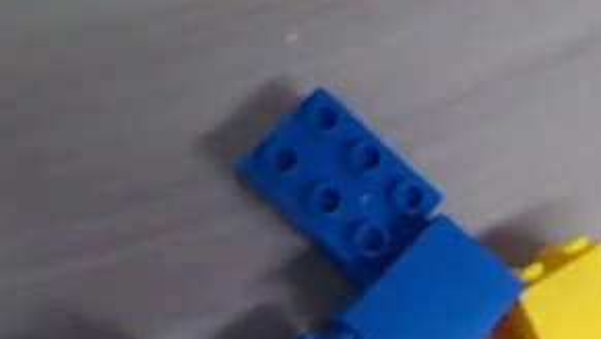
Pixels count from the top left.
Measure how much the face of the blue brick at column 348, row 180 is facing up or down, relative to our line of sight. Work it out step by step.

Normal (right, down, forward): x=0.14, y=-0.19, z=-0.97
Result: 10° up

